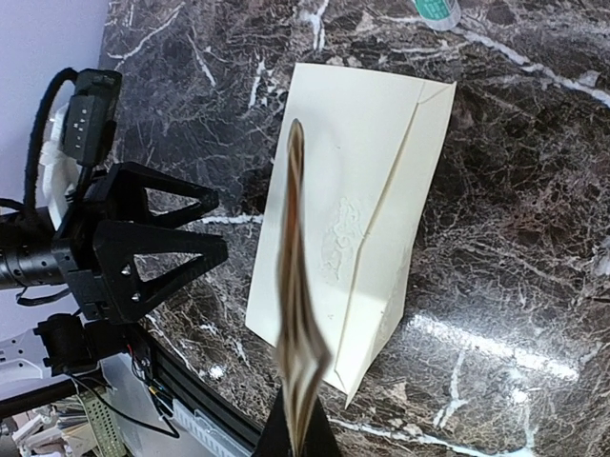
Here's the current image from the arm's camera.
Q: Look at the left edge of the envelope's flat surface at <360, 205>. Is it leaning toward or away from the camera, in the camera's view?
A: away from the camera
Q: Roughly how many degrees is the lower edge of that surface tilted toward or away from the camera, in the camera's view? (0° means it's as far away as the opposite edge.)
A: away from the camera by 4 degrees
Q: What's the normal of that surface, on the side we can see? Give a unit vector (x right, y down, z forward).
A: x=-0.58, y=0.12, z=-0.81
